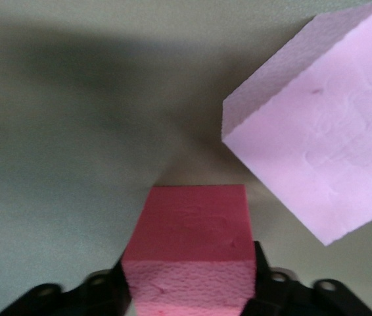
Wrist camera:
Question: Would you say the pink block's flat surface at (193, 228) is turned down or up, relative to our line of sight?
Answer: Up

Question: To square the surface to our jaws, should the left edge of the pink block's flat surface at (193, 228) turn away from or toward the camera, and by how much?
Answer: Turn it 2 degrees toward the camera

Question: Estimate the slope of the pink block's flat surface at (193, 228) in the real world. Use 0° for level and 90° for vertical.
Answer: 87 degrees

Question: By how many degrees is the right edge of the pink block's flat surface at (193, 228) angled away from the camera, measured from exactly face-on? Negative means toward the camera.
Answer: -6

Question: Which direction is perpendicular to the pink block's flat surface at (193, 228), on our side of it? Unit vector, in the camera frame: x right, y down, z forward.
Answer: (-0.09, -0.87, -0.48)

